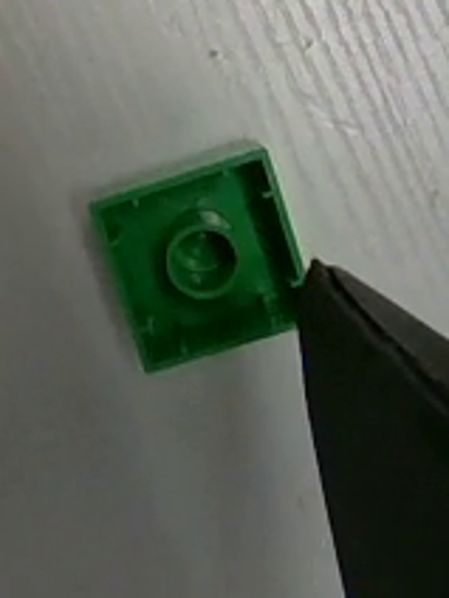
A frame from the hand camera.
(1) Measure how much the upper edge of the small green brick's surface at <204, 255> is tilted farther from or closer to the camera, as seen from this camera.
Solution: Closer by 7 deg.
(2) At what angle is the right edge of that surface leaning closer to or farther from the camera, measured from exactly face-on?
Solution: Farther by 4 deg.
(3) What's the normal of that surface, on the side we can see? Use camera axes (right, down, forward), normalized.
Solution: [0.09, 0.16, -0.98]
